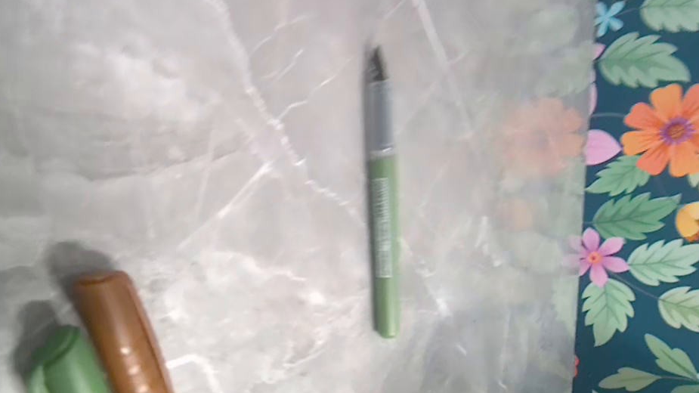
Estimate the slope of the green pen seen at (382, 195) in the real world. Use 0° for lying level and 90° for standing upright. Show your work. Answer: Ends: upper (376, 46); lower (387, 338)
Axis, lower to upper (right, down, forward): (-0.06, -0.99, -0.13)
Up: (0.85, 0.03, -0.53)
Result: 1 degree
